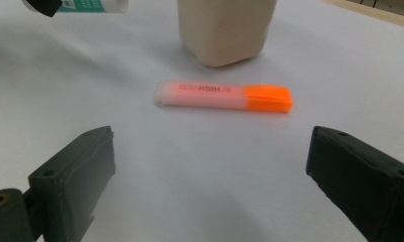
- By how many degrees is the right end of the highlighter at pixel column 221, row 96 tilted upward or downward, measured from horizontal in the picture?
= Downward by 4°
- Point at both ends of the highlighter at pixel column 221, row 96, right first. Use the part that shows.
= column 292, row 101 and column 155, row 91
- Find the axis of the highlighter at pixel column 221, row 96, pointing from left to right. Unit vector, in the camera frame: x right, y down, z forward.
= x=1.00, y=0.08, z=0.01
